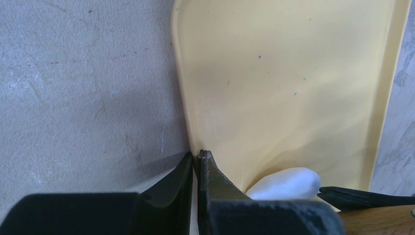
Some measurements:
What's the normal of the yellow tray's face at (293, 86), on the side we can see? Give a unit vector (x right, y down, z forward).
(0.42, 0.30, -0.86)

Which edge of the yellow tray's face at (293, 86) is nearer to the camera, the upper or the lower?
Upper

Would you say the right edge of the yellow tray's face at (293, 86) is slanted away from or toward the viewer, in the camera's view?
Away

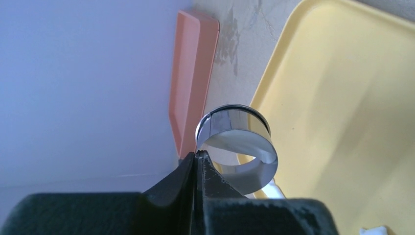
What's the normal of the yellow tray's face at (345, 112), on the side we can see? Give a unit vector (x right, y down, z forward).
(-0.94, 0.01, -0.34)

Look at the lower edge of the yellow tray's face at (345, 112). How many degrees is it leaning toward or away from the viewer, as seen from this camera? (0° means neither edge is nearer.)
0°

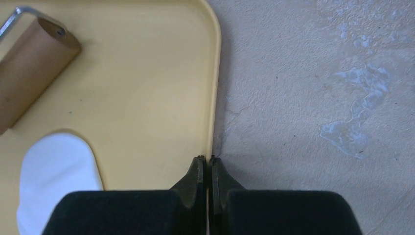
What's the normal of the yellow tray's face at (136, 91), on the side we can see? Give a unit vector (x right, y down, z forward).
(-0.20, 0.07, -0.98)

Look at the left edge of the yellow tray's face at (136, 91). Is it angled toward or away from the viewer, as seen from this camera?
Away

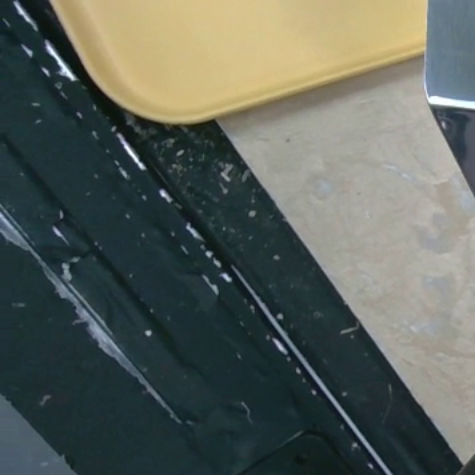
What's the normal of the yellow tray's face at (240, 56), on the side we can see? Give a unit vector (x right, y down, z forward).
(-0.24, -0.03, -0.97)

